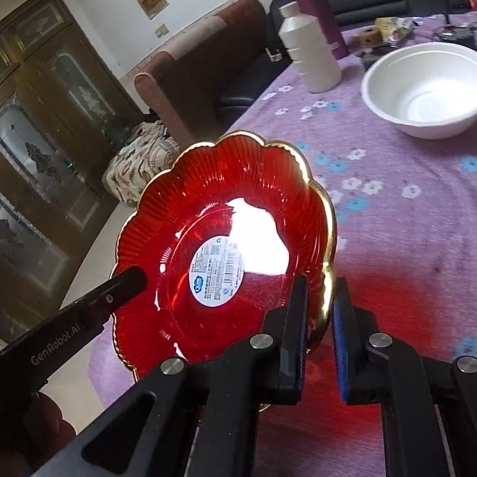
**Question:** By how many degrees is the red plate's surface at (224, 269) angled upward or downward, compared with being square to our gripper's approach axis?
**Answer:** Up by 38°.

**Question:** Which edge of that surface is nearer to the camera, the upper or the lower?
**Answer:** Lower.

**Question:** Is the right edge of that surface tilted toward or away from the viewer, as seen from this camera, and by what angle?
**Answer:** Toward by 38°.

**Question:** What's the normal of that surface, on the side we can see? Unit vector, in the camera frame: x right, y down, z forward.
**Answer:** (-0.57, -0.29, -0.77)

